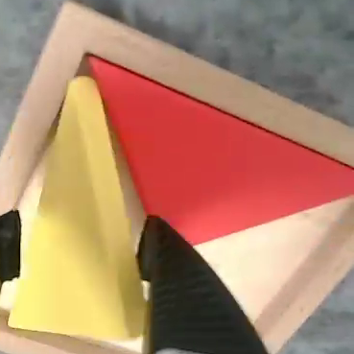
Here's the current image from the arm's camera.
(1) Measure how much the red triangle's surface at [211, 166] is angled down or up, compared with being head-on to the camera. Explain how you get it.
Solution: Normal (right, down, forward): (0.23, 0.42, -0.88)
Result: 24 degrees down
